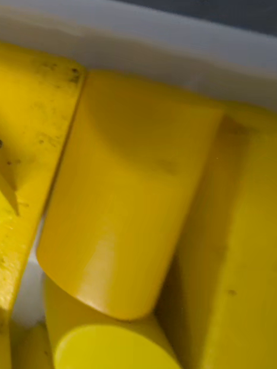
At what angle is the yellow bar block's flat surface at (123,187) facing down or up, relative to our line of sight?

17° down

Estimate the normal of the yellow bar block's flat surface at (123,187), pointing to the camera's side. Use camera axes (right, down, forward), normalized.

[0.15, 0.28, -0.95]

